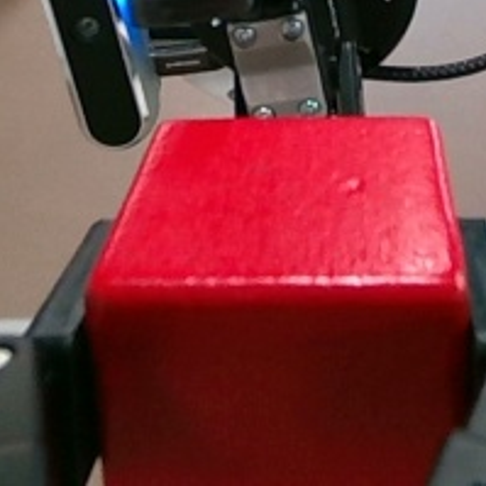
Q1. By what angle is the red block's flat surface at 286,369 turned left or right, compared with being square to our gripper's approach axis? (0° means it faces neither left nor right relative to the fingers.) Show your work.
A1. Normal (right, down, forward): x=-0.11, y=0.49, z=-0.87
Fingers: x=0.11, y=-0.41, z=0.90
Result: 0°

